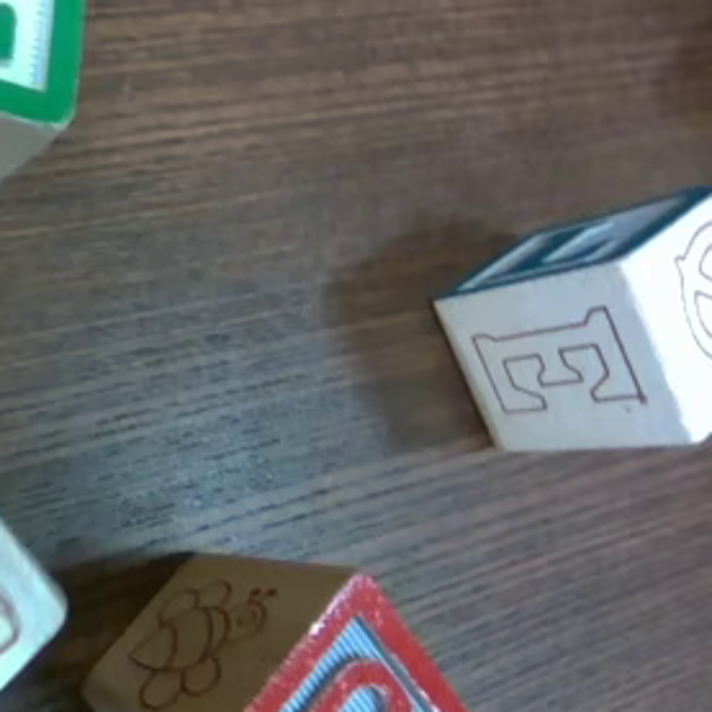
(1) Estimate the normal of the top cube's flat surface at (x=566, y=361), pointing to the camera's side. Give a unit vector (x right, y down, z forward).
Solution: (-0.62, 0.44, -0.65)
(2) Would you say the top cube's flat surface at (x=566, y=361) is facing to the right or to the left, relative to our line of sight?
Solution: Left
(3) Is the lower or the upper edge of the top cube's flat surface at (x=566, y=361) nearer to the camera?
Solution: Upper
